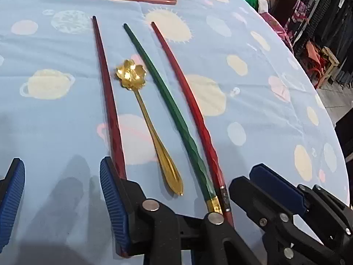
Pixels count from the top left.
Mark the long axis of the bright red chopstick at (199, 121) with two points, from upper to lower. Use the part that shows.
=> (151, 22) and (228, 227)
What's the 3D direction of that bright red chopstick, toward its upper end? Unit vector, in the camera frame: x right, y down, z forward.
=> [-0.30, -0.86, 0.41]
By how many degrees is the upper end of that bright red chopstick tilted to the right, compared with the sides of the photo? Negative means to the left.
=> -21
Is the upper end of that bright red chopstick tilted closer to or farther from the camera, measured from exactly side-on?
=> Farther from the camera
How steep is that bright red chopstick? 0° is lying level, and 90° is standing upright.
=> 1 degree
